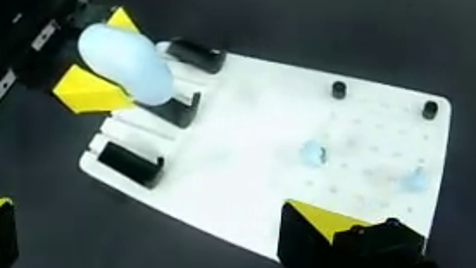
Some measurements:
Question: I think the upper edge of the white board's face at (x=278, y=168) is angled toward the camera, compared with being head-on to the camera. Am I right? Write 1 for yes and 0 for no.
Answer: 0

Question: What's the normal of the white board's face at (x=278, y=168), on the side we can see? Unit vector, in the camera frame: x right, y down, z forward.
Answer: x=-0.20, y=-0.47, z=-0.86

